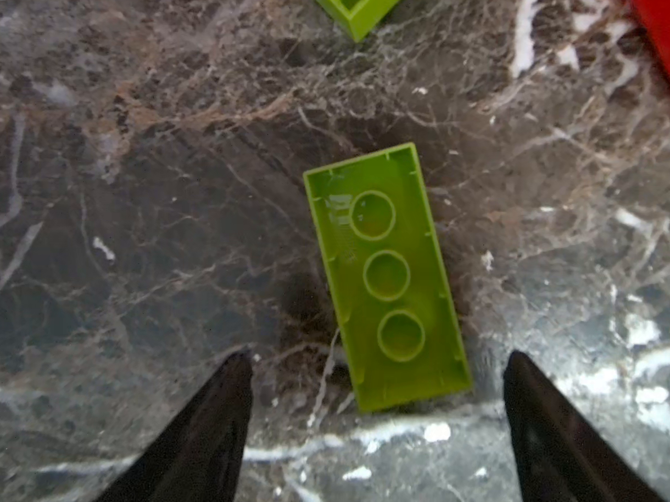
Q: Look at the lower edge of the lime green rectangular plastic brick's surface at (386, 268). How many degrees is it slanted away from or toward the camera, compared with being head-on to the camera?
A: Away from the camera by 15°.
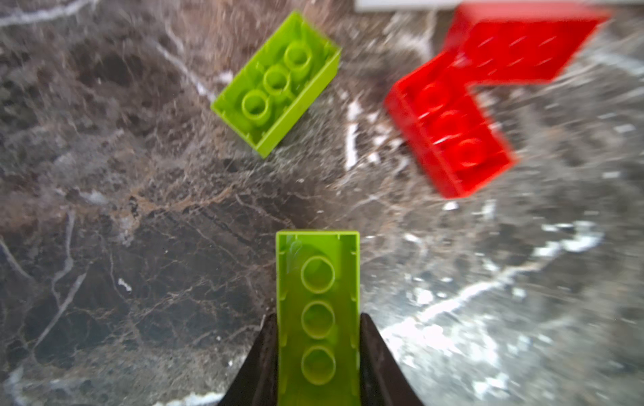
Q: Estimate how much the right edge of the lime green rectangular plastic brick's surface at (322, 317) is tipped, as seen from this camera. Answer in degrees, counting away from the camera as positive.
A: 1
